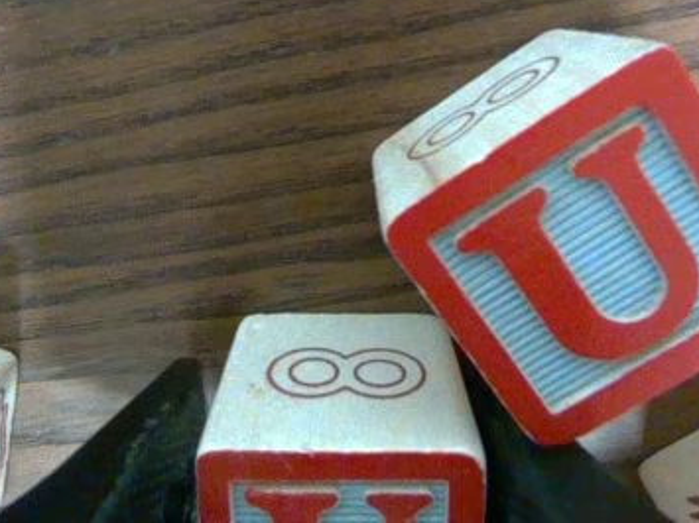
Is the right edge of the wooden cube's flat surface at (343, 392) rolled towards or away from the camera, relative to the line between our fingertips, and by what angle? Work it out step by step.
Normal (right, down, forward): x=0.02, y=-0.91, z=-0.41
Line between the fingertips: x=1.00, y=0.01, z=0.04
Result: 0 deg
